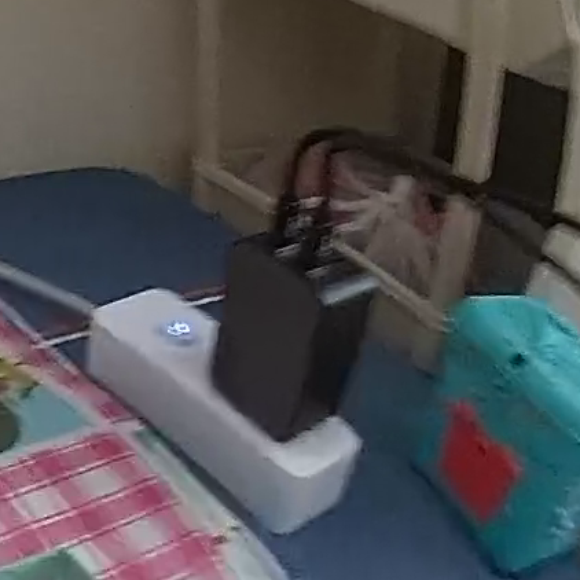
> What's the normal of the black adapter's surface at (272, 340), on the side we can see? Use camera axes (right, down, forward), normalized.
(-0.53, 0.26, -0.81)
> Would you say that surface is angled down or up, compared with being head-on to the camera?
Down
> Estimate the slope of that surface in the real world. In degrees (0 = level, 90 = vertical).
90 degrees
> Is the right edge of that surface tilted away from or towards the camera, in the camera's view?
Towards the camera
